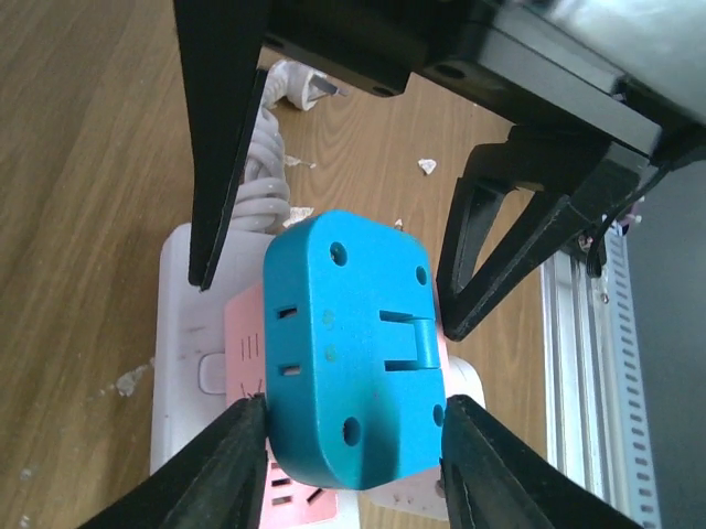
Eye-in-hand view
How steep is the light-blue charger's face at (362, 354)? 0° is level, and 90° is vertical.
17 deg.
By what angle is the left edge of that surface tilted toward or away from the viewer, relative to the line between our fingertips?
48 deg toward the viewer.
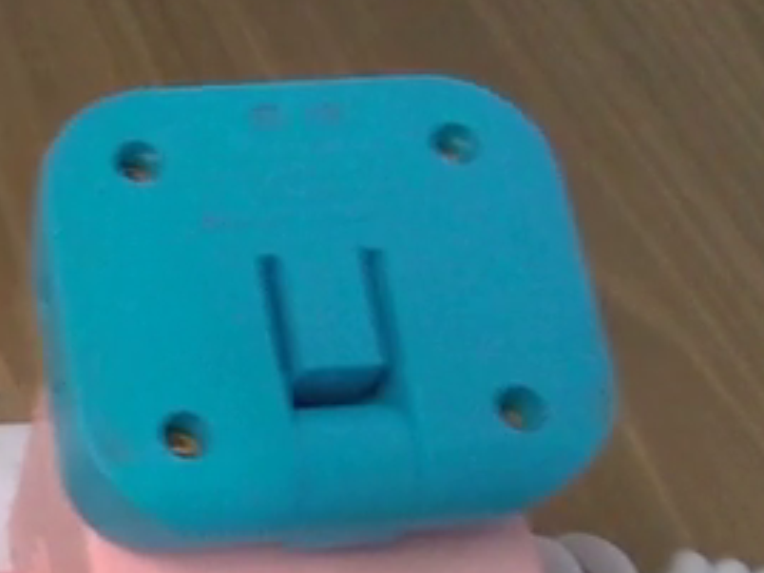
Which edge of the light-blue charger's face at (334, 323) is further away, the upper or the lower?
The upper edge.
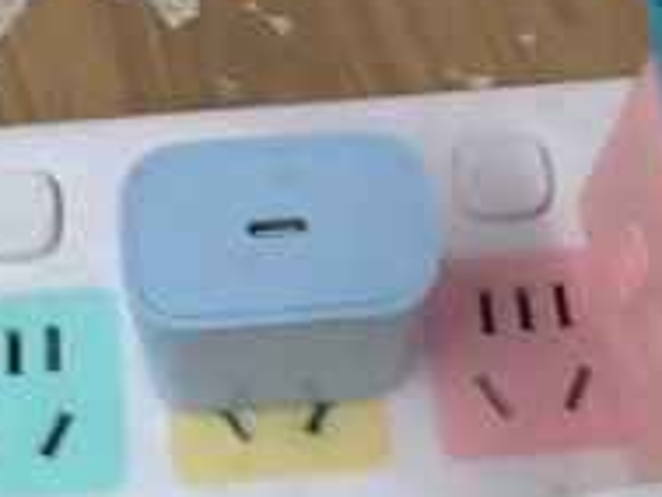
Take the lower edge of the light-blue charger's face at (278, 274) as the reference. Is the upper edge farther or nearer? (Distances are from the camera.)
Farther.
